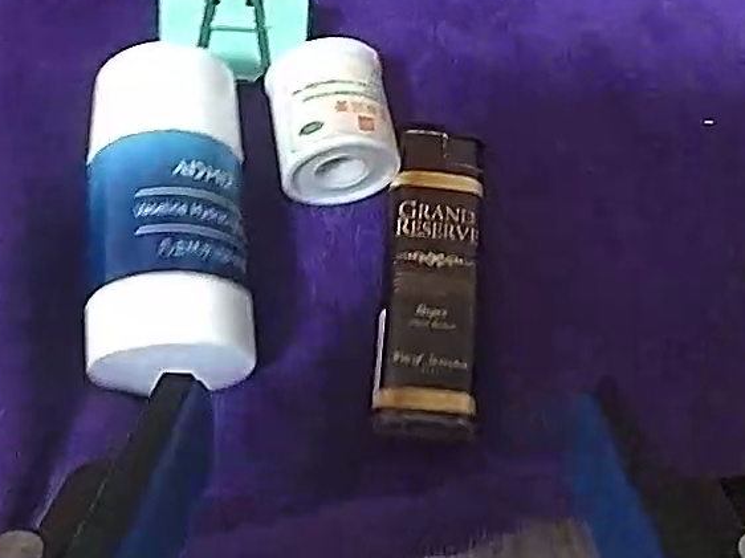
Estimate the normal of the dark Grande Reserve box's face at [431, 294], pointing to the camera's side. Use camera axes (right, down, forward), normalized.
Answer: [0.06, -0.42, -0.91]
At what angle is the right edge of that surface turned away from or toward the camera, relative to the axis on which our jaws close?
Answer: 4 degrees away from the camera
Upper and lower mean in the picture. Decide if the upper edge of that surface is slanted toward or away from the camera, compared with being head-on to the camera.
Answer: Away from the camera
